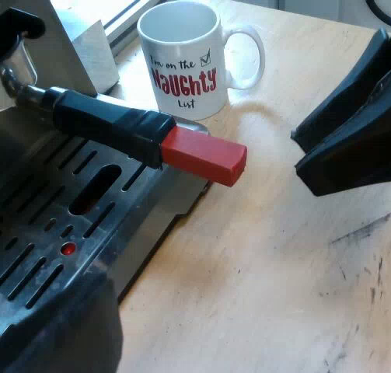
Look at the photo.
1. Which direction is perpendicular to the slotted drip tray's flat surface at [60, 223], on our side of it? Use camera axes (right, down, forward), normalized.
x=-0.13, y=-0.66, z=-0.74
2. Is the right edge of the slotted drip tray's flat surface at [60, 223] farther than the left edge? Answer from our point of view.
no
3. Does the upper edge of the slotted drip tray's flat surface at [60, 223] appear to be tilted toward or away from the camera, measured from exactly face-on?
away from the camera
